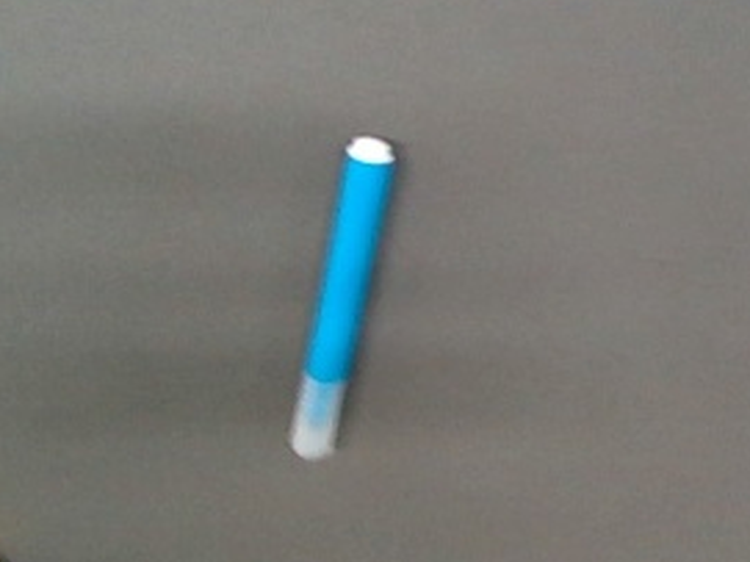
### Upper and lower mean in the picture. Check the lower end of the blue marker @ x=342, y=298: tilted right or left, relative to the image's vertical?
left

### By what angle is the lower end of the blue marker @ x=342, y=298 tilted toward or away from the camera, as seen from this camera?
27 deg away from the camera

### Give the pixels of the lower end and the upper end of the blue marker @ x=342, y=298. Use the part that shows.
x=309, y=458 and x=376, y=138

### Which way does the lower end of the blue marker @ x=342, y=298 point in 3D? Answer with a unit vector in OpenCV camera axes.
x=-0.20, y=0.88, z=0.43

